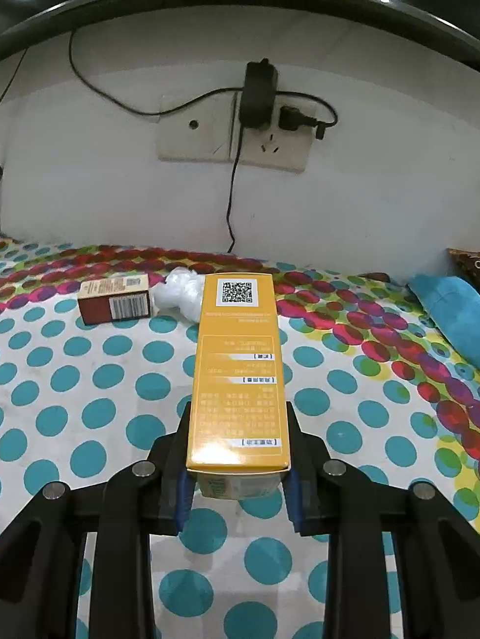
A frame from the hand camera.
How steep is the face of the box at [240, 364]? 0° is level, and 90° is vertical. 14°.
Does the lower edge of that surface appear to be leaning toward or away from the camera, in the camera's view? Toward.
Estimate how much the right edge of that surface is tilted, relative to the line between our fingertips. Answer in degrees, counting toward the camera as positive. -1
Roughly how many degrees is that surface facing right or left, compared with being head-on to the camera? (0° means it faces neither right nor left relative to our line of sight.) 1° right.
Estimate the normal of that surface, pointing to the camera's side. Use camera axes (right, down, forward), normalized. [0.02, -0.65, -0.76]
